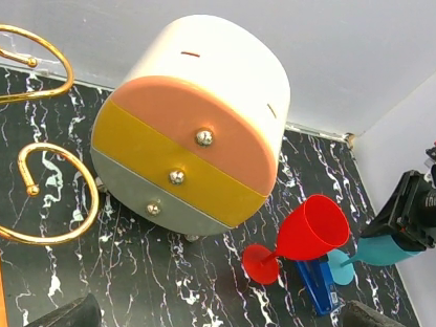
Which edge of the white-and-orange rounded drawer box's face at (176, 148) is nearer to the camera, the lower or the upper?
Upper
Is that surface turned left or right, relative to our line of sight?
Left
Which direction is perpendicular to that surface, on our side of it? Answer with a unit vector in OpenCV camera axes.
x=-0.22, y=0.60, z=-0.77
